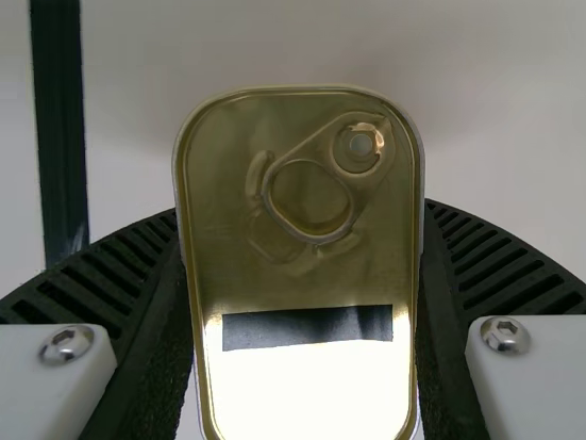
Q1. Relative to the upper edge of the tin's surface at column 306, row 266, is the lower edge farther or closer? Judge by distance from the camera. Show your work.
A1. Normal (right, down, forward): x=-0.05, y=0.20, z=-0.98
Result: farther

